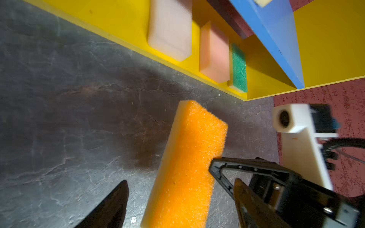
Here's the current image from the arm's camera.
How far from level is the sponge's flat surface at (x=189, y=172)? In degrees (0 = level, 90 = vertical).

7 degrees.

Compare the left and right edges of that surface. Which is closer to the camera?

Left.

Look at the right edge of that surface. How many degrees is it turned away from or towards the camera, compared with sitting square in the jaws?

Away by 34 degrees.

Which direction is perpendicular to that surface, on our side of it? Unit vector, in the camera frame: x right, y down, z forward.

[0.58, -0.04, -0.81]

